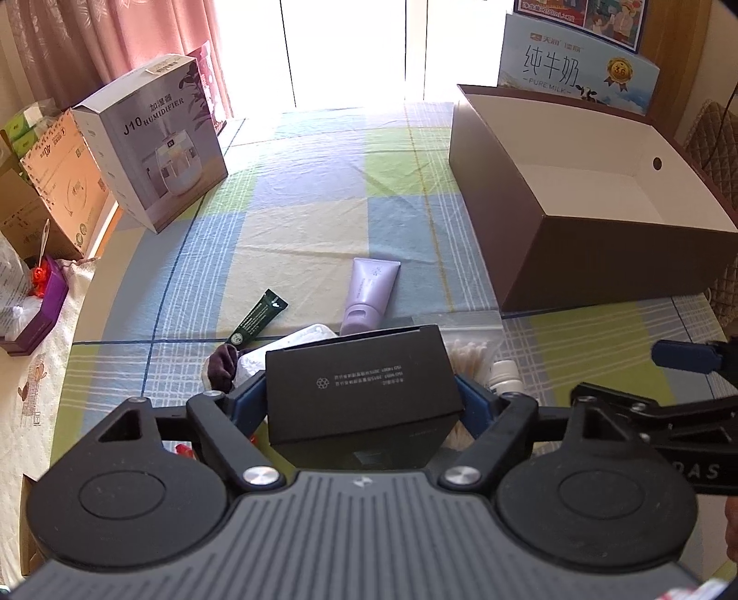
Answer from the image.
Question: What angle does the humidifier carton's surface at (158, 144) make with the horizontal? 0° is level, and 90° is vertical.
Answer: 89 deg

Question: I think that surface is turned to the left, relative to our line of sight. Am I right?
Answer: No

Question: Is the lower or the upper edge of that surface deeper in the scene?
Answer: The lower edge

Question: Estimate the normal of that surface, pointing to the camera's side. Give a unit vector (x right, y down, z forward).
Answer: [0.84, 0.45, -0.30]

